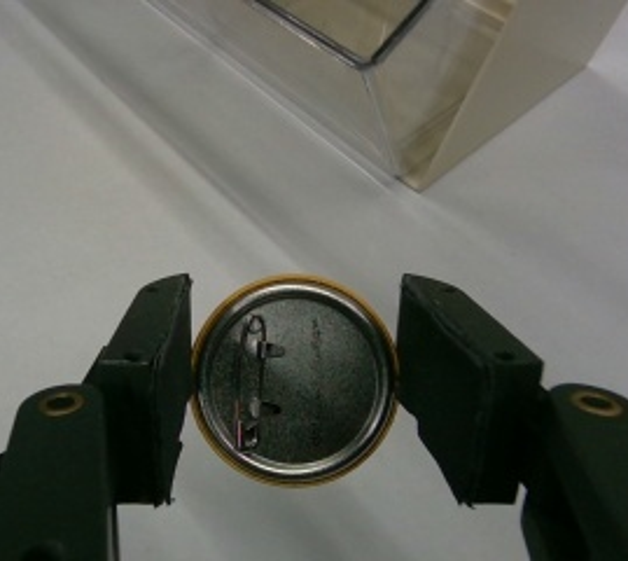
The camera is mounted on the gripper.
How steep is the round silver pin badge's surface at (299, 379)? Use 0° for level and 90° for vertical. 25 degrees
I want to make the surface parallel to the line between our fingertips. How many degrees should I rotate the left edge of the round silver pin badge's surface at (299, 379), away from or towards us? turn it away from us by 3 degrees
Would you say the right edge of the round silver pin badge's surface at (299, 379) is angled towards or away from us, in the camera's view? away
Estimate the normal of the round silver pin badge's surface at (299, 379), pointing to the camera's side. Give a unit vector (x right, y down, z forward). [0.17, -0.12, -0.98]
